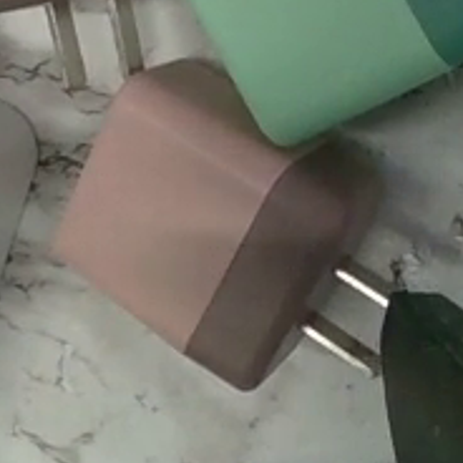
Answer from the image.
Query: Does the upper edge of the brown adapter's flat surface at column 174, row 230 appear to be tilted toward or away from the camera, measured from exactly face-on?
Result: Toward the camera
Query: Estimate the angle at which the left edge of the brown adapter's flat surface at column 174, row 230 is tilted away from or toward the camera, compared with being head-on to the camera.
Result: 31 degrees away from the camera
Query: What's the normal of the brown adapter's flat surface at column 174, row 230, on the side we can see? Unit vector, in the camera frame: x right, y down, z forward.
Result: x=-0.45, y=0.25, z=-0.86
